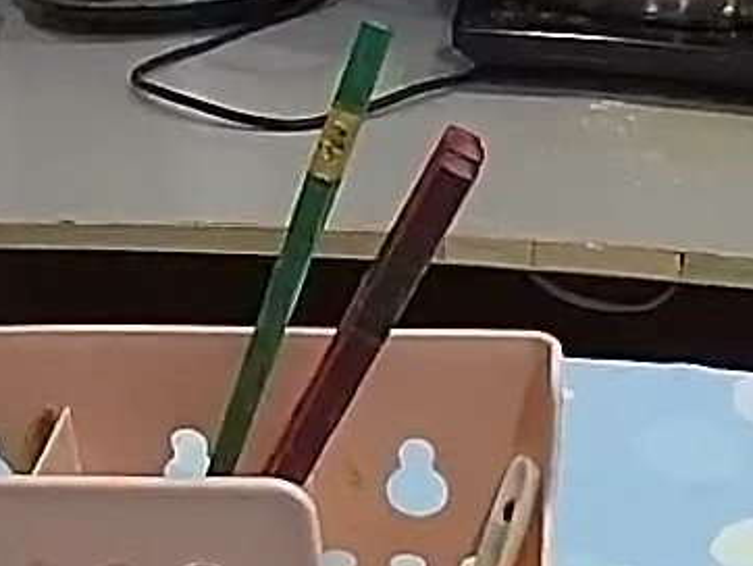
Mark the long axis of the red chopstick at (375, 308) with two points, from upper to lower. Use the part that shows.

(473, 132) and (277, 485)

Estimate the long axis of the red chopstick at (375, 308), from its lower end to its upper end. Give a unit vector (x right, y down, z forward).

(0.42, -0.76, -0.50)

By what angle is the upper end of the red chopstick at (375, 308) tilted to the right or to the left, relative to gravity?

26° right

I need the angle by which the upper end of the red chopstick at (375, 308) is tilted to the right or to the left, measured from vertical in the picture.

29° right

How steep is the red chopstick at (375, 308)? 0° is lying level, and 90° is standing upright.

63°

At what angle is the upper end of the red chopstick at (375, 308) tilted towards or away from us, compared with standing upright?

7° towards

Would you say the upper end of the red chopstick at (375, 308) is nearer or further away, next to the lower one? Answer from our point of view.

nearer

